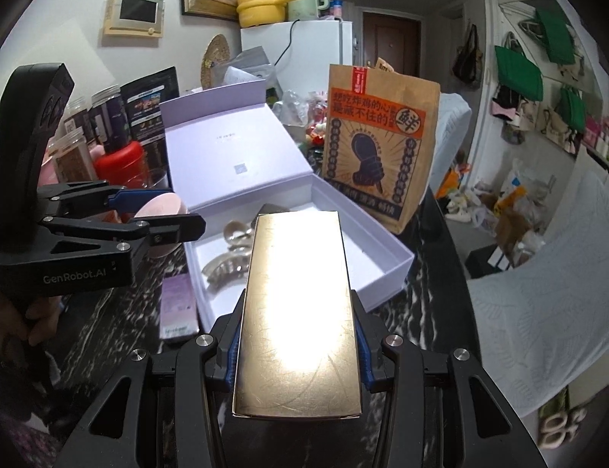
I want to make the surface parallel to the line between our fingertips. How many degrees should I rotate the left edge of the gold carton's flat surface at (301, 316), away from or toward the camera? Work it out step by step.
Normal (right, down, forward): [0.00, -0.64, -0.77]
Line between the fingertips: [1.00, 0.00, 0.02]
Result: Turn it toward the camera by 1°
